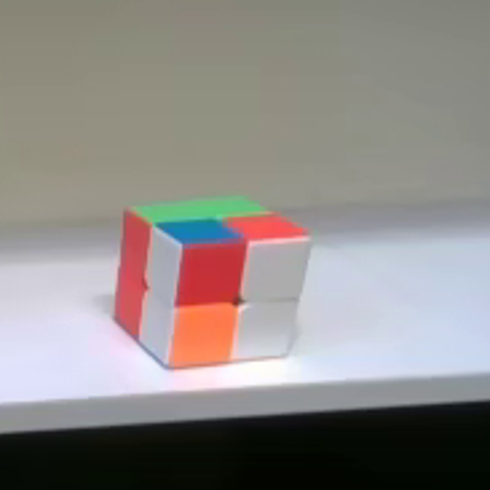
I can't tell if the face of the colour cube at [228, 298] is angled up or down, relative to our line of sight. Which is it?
Down.

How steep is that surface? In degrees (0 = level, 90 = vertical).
87°.

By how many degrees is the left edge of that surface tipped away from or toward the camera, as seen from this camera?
32° toward the camera.

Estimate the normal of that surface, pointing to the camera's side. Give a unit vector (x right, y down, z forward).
x=0.48, y=0.42, z=-0.77

